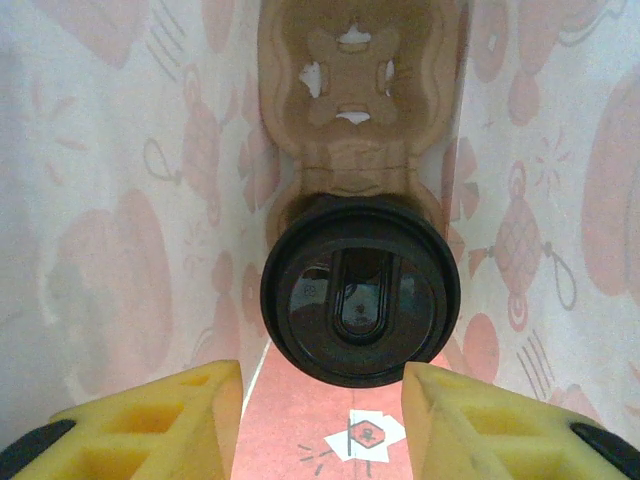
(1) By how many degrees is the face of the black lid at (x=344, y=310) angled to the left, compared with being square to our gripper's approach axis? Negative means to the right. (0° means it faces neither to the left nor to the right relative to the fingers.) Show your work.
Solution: Normal (right, down, forward): x=0.01, y=0.24, z=-0.97
Fingers: x=0.01, y=-0.45, z=0.89
Result: -1
